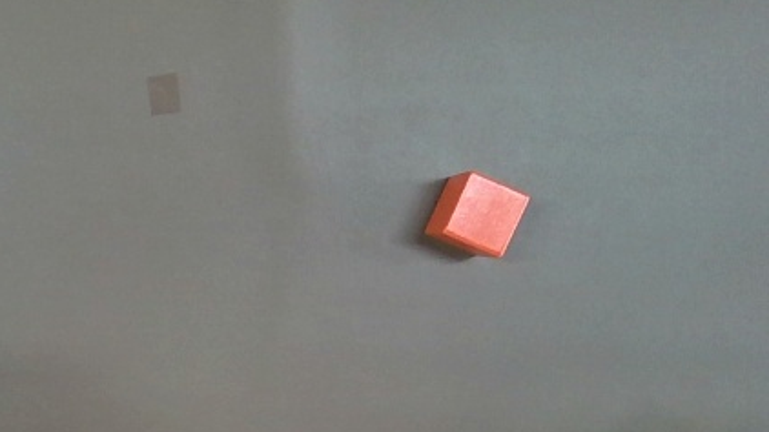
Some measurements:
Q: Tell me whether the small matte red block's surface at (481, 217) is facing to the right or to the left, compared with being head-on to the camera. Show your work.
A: Normal (right, down, forward): x=0.23, y=-0.03, z=-0.97
Result: To the right
